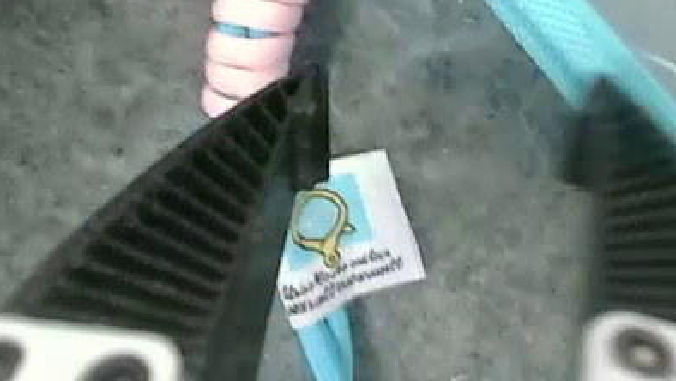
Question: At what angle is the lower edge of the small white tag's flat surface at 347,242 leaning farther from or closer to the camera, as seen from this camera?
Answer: 26 deg farther.

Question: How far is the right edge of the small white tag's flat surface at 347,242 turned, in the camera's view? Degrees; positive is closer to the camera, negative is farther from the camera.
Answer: 0

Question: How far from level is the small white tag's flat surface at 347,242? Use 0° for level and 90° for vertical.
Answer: 0 deg.

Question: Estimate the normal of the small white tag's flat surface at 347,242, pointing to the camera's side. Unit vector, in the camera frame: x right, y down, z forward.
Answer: x=-0.01, y=0.38, z=-0.92

